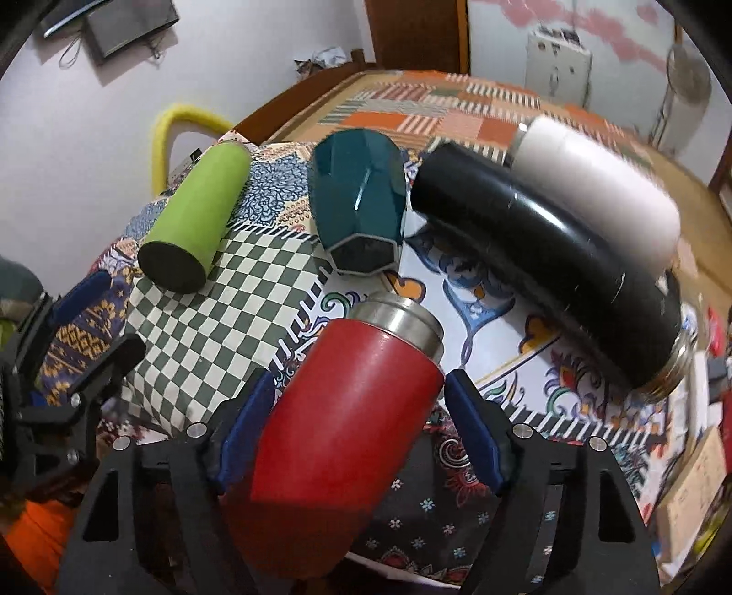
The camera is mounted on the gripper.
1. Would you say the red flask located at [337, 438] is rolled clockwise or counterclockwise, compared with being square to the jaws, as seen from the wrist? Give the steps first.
Ends: upper [410, 299]; lower [256, 567]
Axis, lower to upper (right, down, forward): [0.46, -0.80, 0.39]
Fingers: [-0.03, -0.24, 0.97]
Result: CW
